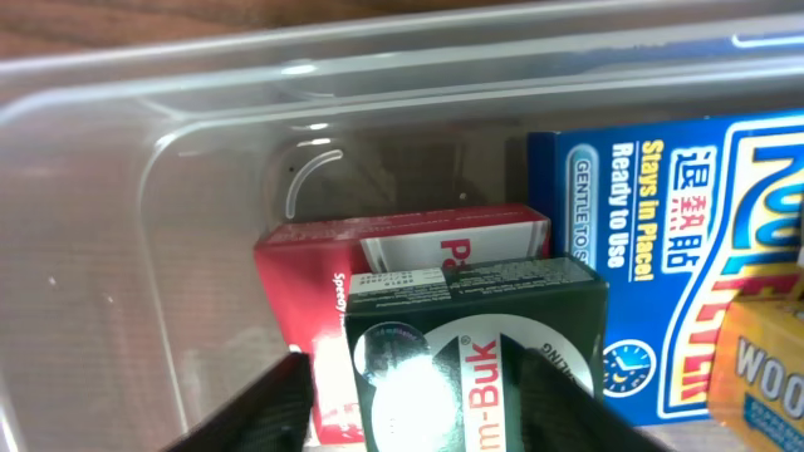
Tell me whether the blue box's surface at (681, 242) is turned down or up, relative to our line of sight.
Down
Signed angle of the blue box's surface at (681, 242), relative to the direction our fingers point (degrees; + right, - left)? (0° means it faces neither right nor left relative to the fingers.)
1
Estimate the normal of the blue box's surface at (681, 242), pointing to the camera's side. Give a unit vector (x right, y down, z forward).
[0.01, 0.23, -0.97]
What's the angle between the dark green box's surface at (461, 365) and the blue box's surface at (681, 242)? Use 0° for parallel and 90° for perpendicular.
1 deg
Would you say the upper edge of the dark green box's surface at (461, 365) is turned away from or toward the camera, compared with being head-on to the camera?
Toward
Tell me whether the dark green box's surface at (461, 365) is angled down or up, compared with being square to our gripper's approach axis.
Up
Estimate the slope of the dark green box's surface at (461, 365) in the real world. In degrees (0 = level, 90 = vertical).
1 deg
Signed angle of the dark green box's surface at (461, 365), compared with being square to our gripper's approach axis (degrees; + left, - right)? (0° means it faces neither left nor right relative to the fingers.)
-1
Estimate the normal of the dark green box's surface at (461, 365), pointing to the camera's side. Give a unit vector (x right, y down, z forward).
[0.00, 0.22, -0.98]
